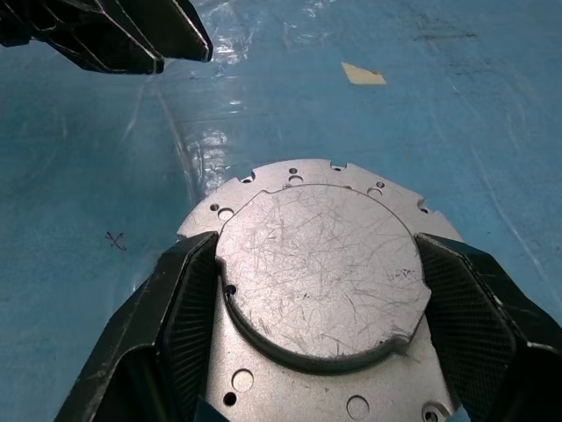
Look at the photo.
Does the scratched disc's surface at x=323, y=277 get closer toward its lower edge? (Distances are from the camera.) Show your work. Normal (right, down, forward): x=0.00, y=-0.65, z=-0.76
Result: Yes
